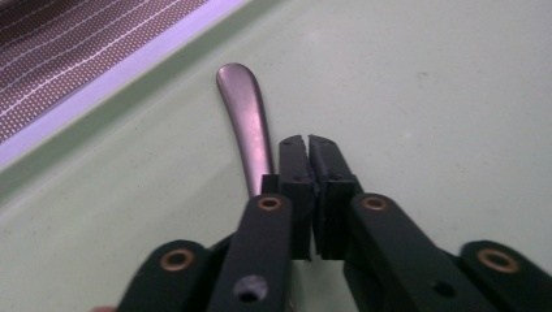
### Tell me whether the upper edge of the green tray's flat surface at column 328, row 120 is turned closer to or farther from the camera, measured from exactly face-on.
farther

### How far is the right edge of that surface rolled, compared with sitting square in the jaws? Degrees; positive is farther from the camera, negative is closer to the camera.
2

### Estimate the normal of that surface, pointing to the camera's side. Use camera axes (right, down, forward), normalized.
(0.03, -0.37, -0.93)

